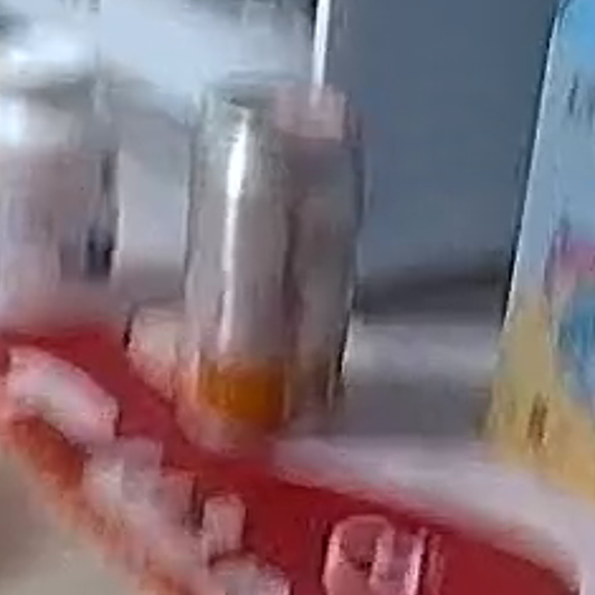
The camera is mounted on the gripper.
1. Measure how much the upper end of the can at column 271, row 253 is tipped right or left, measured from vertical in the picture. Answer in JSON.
{"direction": "right", "degrees": 5}
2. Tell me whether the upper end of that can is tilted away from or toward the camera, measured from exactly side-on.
Toward.
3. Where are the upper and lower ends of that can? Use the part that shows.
column 284, row 80 and column 255, row 428
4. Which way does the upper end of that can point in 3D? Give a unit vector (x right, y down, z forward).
(0.11, -0.92, -0.38)
